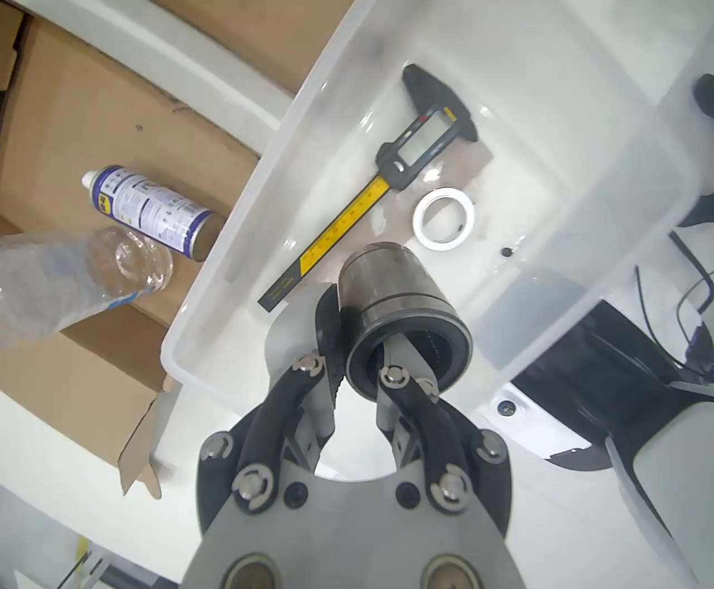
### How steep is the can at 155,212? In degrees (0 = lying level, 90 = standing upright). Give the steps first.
Ends: left 85,173; right 214,243
Axis, right to left (right, down, forward): (-0.87, -0.48, -0.12)
Up: (-0.05, 0.30, -0.95)
Result: 1 deg

